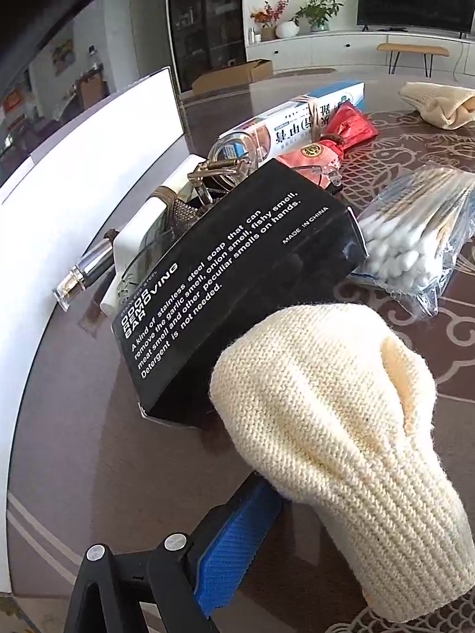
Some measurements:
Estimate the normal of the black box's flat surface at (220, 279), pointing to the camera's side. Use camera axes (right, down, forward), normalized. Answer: x=-0.54, y=-0.39, z=-0.74
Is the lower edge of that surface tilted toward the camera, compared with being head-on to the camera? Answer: yes
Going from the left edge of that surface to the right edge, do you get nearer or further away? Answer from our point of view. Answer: nearer
